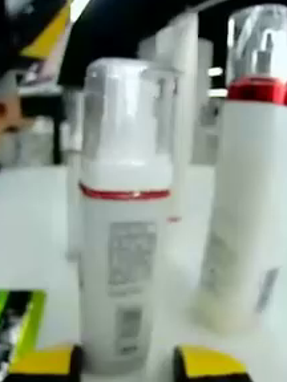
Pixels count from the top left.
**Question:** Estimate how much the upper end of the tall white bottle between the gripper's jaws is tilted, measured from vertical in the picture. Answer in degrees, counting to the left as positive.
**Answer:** -3

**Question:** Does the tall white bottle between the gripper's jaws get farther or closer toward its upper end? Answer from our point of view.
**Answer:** Closer

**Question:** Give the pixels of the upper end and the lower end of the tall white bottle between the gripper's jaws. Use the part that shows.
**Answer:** [133, 60] and [117, 373]

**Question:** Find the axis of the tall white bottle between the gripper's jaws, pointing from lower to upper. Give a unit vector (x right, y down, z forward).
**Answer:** [0.06, -0.98, -0.17]

